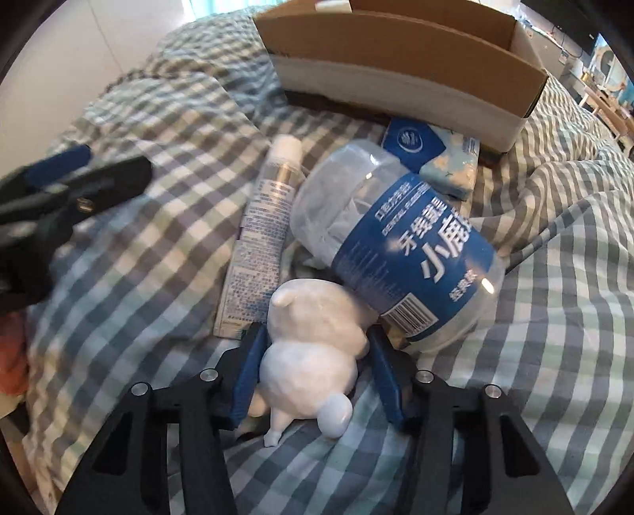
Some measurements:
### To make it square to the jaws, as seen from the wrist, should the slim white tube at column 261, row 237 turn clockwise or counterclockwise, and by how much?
Turn it counterclockwise by 13 deg

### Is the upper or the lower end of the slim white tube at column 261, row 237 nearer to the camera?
The lower end

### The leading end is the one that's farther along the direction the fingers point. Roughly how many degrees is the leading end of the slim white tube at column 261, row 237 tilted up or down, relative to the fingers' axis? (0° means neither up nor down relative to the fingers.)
Up by 65 deg

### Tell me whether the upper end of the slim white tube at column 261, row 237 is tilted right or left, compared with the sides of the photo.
Right

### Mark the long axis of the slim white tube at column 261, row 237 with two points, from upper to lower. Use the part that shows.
column 293, row 136 and column 236, row 341

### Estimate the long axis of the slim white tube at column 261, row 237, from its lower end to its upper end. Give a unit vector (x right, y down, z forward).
(0.21, -0.96, 0.20)

